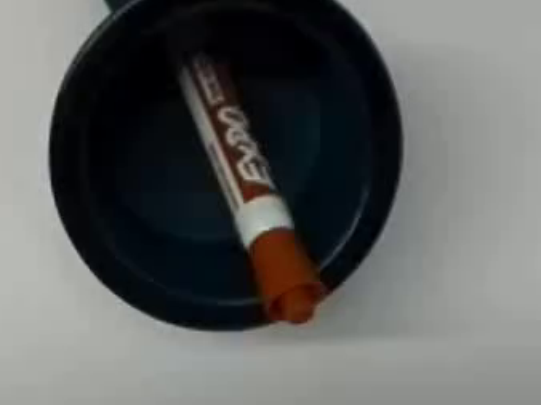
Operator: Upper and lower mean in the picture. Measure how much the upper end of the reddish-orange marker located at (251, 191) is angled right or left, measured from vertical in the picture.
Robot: Left by 23°.
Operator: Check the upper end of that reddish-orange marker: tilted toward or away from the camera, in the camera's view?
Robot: Away from the camera.
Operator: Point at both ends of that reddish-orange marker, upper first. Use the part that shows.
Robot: (192, 52) and (305, 322)
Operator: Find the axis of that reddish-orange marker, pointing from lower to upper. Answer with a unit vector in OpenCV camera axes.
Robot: [-0.34, -0.75, 0.57]
